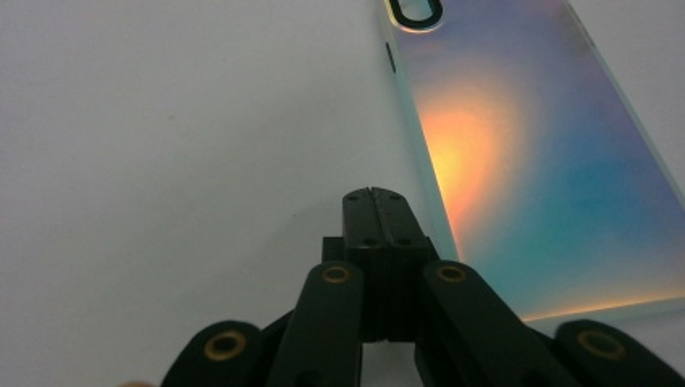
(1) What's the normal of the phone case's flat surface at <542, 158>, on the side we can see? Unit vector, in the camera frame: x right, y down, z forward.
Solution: [-0.04, -0.40, -0.92]
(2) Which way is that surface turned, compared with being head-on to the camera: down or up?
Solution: up
